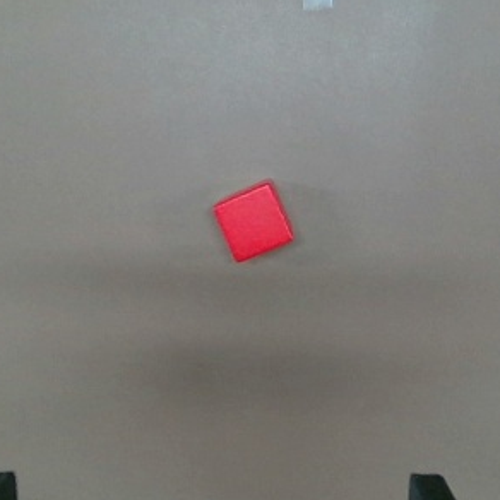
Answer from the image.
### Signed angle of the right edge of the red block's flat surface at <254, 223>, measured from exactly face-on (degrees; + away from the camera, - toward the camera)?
-5

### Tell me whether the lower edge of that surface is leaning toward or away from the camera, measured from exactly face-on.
away

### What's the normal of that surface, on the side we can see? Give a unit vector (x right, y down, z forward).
x=-0.09, y=0.18, z=-0.98

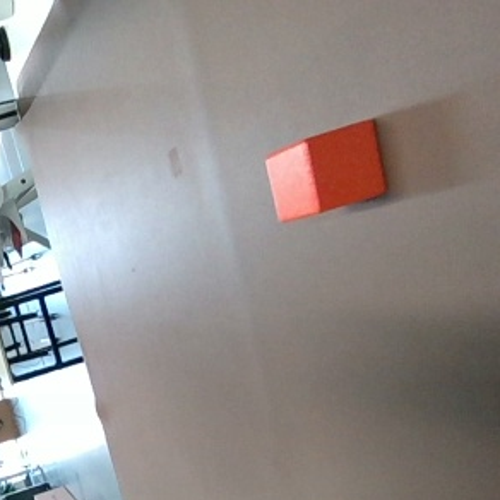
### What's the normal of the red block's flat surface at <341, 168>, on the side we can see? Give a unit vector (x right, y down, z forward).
x=0.44, y=-0.05, z=-0.89

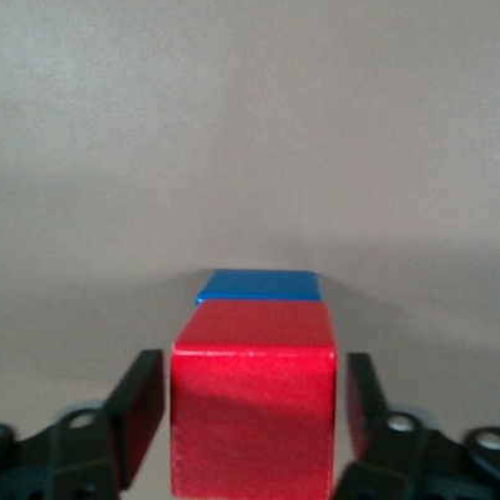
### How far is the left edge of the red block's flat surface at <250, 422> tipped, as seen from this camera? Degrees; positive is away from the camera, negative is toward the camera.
5

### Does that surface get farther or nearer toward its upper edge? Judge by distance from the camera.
nearer

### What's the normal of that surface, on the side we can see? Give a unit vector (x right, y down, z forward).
x=-0.08, y=0.14, z=-0.99

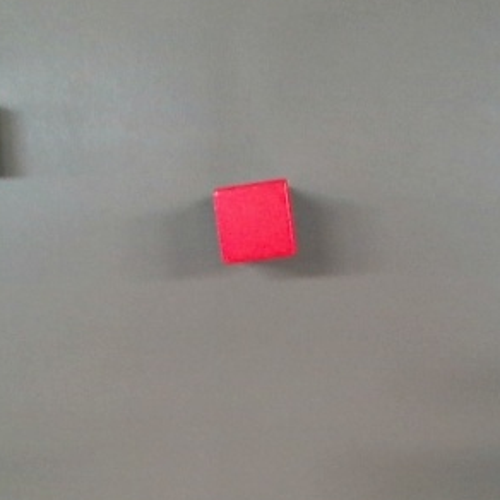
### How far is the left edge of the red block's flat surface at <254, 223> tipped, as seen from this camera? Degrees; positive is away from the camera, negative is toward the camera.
8

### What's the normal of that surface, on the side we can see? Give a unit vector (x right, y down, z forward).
x=-0.14, y=0.12, z=-0.98

